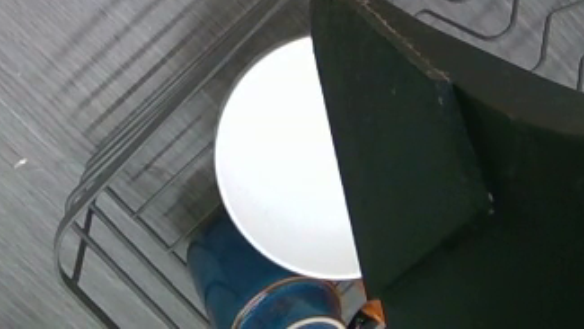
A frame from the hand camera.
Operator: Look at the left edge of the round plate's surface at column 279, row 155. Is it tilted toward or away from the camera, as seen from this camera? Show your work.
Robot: Normal (right, down, forward): x=0.32, y=0.32, z=-0.89
Result: Toward.
